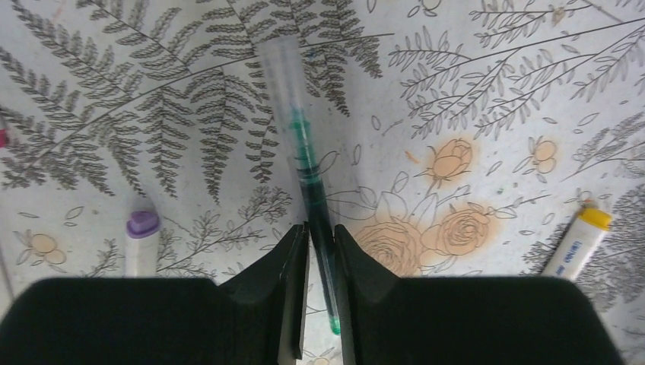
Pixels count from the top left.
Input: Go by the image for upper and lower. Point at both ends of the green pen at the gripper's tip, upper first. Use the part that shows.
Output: <276, 38> and <342, 333>
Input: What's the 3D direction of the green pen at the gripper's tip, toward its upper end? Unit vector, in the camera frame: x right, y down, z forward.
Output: [-0.19, -0.92, -0.35]
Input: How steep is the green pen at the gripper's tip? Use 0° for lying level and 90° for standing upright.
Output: 2 degrees.
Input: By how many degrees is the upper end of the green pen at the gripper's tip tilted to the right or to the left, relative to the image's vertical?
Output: Left by 13 degrees.
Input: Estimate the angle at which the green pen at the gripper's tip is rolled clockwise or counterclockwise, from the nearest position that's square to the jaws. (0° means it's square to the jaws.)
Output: CCW by 13 degrees.
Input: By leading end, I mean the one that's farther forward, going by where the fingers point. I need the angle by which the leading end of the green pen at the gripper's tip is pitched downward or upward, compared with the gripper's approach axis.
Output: Up by 61 degrees.
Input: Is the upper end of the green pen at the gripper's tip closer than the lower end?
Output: Yes.
